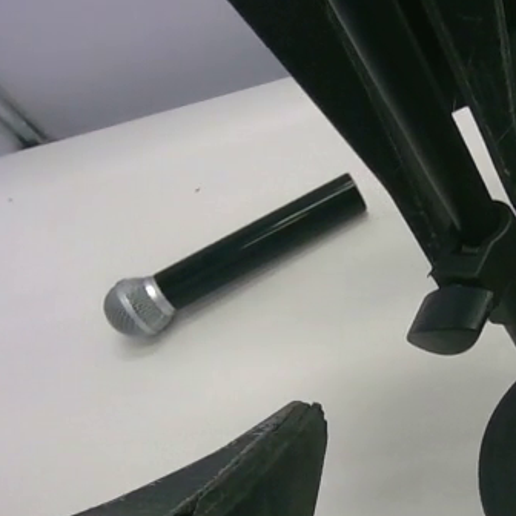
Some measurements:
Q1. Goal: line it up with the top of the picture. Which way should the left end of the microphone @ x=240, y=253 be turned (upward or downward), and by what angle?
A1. turn it 28 degrees up

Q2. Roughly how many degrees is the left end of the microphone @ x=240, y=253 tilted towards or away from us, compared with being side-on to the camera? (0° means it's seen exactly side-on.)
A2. 5 degrees away

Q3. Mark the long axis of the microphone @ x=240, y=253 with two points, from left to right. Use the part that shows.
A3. x=110, y=323 and x=358, y=191

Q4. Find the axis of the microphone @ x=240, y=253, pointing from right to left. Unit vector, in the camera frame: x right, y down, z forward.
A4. (-0.87, 0.50, 0.07)

